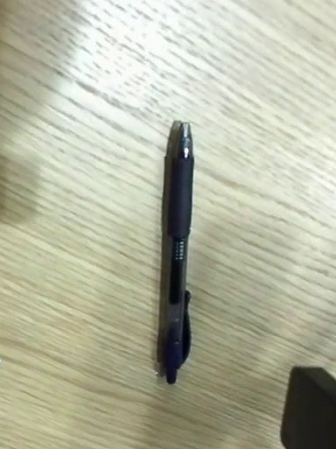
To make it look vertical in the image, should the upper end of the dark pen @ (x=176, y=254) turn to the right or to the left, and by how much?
turn it left by 1°
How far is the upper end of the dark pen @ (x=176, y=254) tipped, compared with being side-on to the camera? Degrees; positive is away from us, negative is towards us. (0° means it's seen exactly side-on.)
-24
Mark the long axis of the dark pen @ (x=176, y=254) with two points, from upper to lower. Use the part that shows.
(x=179, y=121) and (x=173, y=383)
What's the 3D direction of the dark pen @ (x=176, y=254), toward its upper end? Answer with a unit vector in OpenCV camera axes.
[0.00, -0.94, -0.35]
